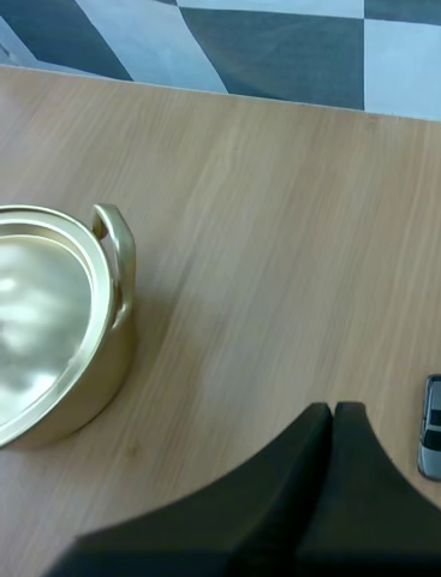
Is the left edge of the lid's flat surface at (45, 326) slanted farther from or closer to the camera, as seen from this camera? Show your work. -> Normal (right, down, forward): (-0.29, -0.38, -0.88)
Result: Farther.
